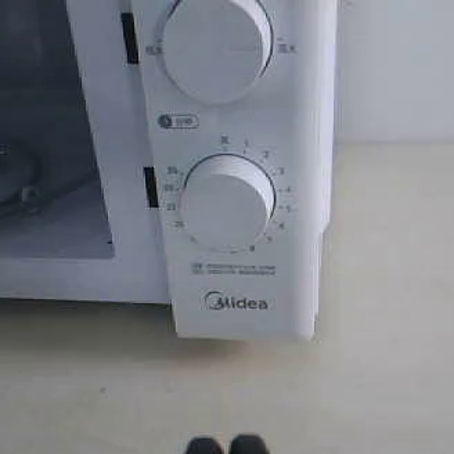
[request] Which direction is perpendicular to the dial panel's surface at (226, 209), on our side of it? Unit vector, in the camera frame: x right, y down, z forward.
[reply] x=-0.25, y=0.51, z=-0.83
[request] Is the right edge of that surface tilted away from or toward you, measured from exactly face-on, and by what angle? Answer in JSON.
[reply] {"direction": "toward", "degrees": 17}
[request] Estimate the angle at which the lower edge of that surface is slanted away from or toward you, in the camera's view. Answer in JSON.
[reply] {"direction": "away", "degrees": 30}
